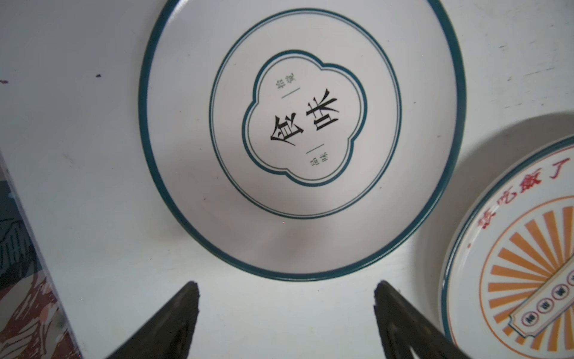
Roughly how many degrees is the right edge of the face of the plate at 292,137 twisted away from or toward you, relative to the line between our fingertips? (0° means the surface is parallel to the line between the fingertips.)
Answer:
2° toward.
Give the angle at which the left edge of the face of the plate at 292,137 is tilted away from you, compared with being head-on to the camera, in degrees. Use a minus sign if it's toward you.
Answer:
-1
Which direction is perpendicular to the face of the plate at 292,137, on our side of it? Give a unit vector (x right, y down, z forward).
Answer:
(-0.01, 0.19, -0.98)
